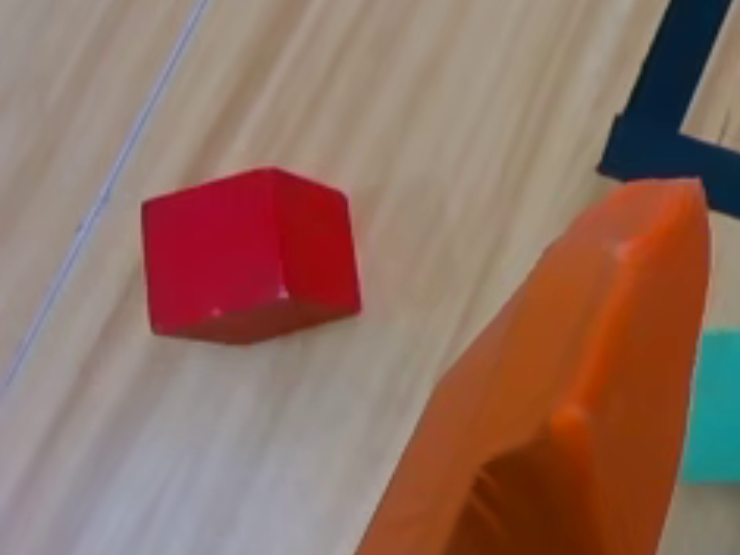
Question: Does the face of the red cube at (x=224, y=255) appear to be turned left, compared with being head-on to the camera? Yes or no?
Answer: yes

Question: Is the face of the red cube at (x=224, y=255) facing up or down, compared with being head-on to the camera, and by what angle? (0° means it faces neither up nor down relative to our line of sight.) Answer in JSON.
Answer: {"direction": "up", "degrees": 11}

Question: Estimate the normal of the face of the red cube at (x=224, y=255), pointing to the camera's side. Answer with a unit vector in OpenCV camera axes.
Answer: [-0.51, -0.14, -0.85]

